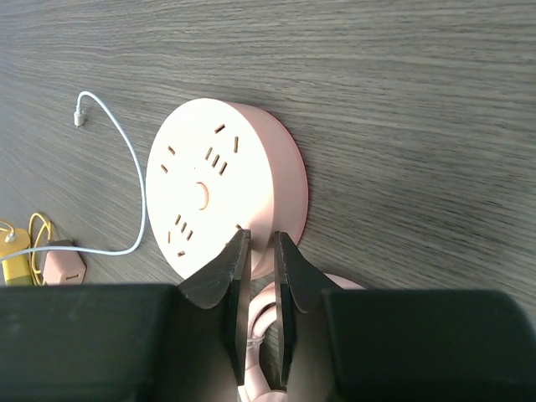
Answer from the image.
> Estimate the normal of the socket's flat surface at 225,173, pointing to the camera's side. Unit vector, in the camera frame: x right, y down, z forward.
[-0.62, 0.08, -0.78]
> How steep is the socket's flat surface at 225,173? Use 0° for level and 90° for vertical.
0°.
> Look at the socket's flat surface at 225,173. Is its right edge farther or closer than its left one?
Closer.
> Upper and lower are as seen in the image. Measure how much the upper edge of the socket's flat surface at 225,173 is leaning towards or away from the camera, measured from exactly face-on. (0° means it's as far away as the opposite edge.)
2° towards.
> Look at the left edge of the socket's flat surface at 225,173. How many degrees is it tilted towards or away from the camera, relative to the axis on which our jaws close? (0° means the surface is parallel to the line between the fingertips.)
38° away.
